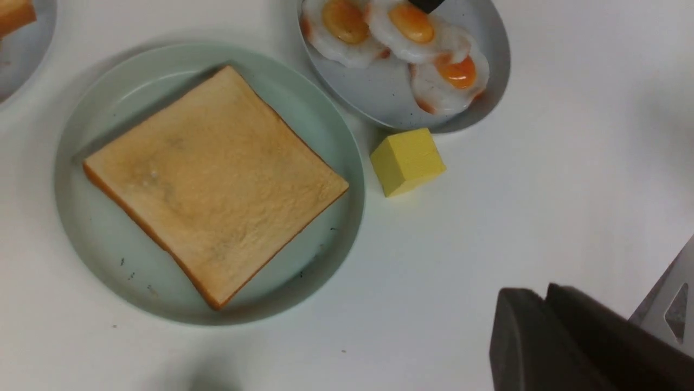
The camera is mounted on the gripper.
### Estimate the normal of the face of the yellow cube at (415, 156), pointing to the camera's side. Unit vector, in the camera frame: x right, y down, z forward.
(0.28, -0.32, -0.90)

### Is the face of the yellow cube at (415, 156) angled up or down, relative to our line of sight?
up

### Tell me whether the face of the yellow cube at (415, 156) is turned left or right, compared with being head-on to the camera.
right

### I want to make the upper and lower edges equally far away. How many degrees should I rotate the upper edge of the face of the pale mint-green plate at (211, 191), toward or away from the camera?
turn it 19° toward the camera

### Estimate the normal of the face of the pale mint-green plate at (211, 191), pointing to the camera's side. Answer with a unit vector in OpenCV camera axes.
(0.33, -0.32, -0.89)

